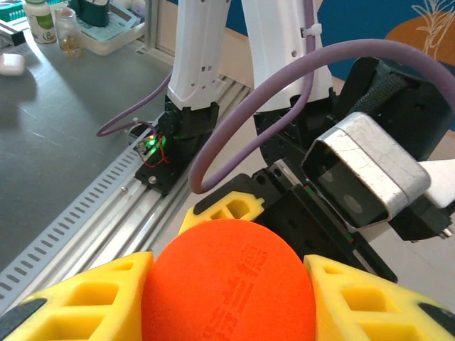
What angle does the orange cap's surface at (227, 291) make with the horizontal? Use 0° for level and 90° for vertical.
14 degrees
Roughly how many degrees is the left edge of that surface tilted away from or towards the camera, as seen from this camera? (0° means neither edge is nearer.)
Towards by 2 degrees
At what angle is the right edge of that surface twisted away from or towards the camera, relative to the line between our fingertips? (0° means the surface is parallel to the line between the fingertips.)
Away by 2 degrees
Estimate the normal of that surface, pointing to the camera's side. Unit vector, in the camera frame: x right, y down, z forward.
x=0.04, y=-0.50, z=-0.86
